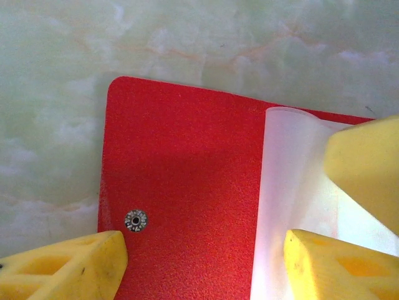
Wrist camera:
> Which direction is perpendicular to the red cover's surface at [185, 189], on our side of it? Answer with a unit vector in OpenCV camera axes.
x=0.23, y=-0.12, z=-0.97
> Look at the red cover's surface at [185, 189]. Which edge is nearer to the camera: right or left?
The left edge.
